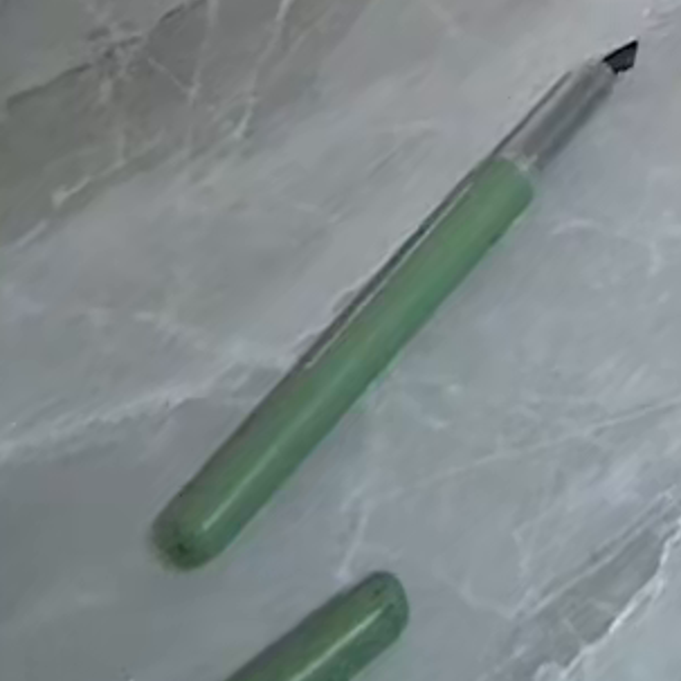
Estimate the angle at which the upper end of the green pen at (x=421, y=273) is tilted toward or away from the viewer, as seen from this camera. away by 27 degrees
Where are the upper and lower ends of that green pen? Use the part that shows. (x=627, y=36) and (x=169, y=563)
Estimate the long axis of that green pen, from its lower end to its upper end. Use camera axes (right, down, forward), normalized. x=0.64, y=-0.65, z=0.40
